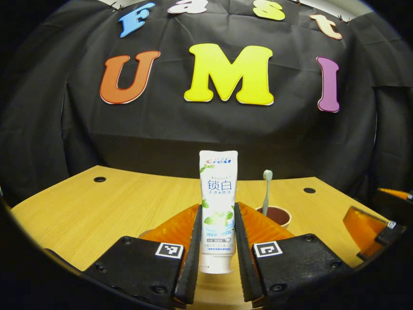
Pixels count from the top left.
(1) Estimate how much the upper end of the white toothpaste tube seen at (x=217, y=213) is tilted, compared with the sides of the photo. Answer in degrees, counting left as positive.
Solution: 0
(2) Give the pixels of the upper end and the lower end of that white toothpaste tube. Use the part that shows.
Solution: (x=217, y=150) and (x=217, y=273)
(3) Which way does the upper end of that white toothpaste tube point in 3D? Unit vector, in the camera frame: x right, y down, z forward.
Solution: (0.03, -0.94, 0.35)
